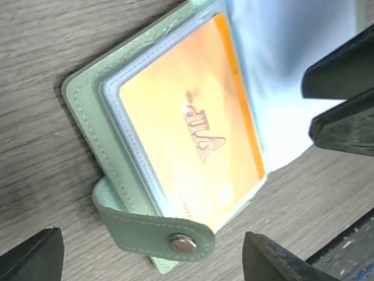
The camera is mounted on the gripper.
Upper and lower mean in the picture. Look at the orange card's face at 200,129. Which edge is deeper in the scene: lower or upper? The lower edge.
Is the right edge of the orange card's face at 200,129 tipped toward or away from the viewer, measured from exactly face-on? Away from the viewer.
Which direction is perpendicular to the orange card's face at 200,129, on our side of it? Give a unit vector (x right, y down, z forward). x=0.66, y=0.25, z=-0.71
